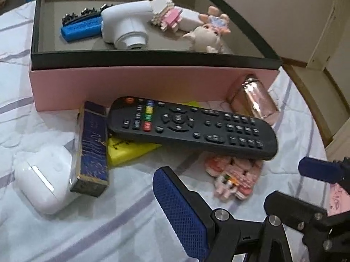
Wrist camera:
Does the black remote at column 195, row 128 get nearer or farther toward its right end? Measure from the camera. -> farther
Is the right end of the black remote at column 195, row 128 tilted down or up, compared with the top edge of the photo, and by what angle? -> 11° down
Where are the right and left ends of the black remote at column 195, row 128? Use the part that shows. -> column 278, row 146 and column 109, row 111
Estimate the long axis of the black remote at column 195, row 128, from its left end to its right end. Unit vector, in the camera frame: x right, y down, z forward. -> x=0.97, y=0.20, z=0.12
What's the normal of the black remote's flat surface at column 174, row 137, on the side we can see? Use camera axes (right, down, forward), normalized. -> x=0.23, y=-0.67, z=-0.71
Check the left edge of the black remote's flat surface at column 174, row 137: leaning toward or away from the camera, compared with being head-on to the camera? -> toward
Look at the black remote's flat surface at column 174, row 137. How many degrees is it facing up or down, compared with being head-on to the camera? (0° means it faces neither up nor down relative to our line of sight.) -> 42° up
